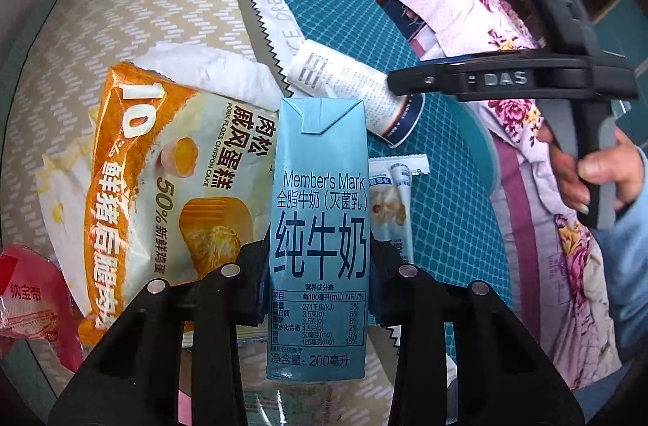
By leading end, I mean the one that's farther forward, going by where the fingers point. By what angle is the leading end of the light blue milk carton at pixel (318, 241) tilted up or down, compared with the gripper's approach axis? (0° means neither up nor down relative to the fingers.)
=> up by 56°
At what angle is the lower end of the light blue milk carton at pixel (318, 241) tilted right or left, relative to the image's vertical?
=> left by 1°
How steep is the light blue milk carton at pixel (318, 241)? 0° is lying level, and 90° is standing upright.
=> 6°
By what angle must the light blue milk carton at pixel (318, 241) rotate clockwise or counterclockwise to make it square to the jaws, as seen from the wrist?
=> turn it counterclockwise by 1°
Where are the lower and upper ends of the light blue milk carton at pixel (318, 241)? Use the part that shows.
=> (315, 382) and (321, 97)
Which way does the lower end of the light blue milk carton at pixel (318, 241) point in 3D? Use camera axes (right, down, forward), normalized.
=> x=-0.02, y=0.99, z=-0.12
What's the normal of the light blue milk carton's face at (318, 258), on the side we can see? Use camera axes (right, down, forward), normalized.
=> x=0.07, y=-0.12, z=-0.99
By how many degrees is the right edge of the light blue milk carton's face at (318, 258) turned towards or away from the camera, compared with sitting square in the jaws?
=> away by 2°
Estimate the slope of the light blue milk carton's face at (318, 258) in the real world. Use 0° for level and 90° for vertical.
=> 20°
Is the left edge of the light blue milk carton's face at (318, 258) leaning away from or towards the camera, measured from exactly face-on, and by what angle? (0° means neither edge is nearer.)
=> towards by 3°
